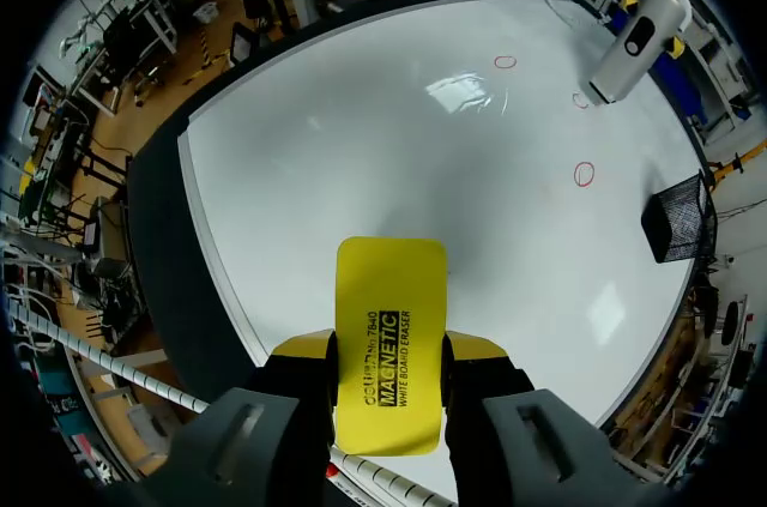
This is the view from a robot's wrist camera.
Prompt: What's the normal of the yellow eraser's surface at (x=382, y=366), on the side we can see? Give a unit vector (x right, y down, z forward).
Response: (0.02, -0.17, -0.99)

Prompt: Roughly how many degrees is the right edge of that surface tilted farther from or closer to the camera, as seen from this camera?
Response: 1 degree farther from the camera

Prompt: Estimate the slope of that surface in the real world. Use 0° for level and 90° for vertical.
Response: 5 degrees

